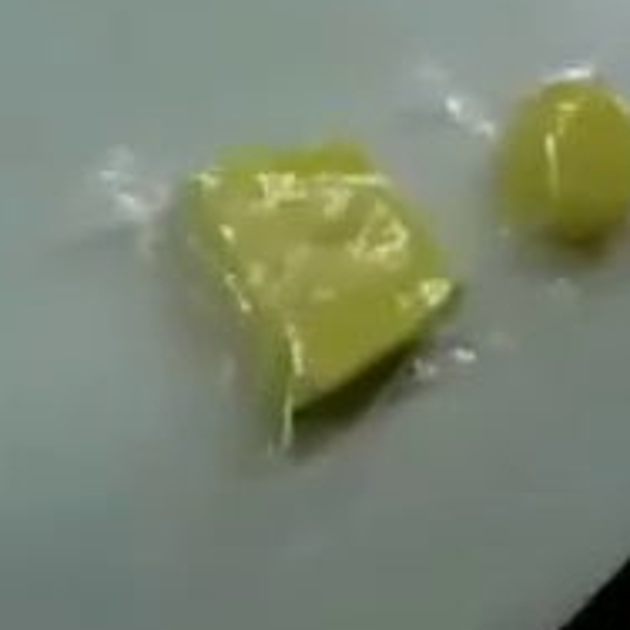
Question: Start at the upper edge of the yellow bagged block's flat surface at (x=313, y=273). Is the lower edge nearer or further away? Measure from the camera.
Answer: Nearer.

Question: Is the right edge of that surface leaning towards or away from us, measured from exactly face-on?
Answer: Away.

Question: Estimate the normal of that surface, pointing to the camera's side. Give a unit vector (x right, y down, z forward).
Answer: x=0.35, y=-0.37, z=-0.86

